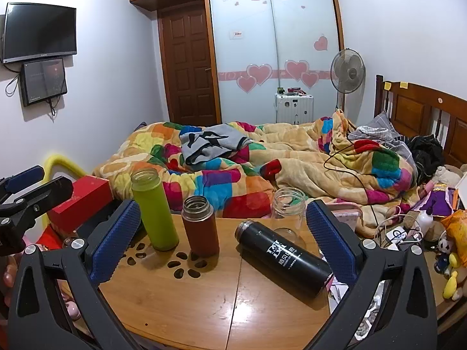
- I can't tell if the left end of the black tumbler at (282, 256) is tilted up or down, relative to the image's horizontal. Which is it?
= Up.
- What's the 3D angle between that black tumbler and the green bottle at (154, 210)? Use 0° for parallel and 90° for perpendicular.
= 86 degrees.
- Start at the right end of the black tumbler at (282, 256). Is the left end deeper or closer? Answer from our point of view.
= Deeper.
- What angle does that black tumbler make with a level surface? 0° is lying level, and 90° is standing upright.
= 1 degree.
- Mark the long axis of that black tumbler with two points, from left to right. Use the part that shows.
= (239, 224) and (326, 284)
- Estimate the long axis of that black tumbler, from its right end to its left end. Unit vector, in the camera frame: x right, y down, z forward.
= x=-0.63, y=-0.35, z=0.69
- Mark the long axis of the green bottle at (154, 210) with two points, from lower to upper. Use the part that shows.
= (167, 250) and (143, 169)
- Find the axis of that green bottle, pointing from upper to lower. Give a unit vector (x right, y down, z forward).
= x=0.07, y=0.90, z=0.43
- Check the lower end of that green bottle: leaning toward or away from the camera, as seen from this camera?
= Away.
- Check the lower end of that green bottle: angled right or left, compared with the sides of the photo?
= Right.
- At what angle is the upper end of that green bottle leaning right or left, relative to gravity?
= 1 degree right.
